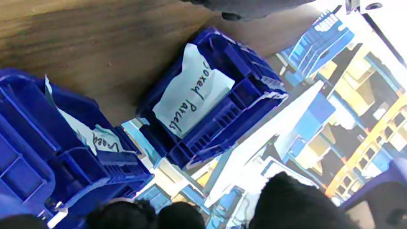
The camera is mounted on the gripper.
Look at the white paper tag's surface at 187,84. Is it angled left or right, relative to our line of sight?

Left.

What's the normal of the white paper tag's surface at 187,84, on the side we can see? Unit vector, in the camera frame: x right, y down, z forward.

(-0.24, 0.11, -0.96)

